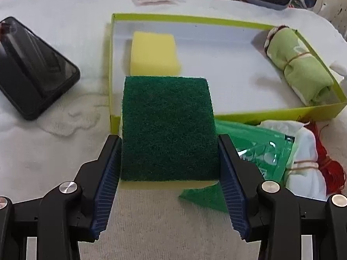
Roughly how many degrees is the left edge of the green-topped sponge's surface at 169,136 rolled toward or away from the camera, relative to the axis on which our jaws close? Toward by 3 degrees.
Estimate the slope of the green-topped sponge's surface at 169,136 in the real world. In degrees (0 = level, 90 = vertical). 14 degrees.
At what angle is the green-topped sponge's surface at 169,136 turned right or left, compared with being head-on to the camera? Right by 5 degrees.
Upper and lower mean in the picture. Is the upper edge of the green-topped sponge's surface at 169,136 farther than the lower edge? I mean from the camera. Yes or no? Yes.
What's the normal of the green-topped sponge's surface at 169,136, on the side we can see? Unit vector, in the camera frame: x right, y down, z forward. (0.09, -0.32, -0.94)
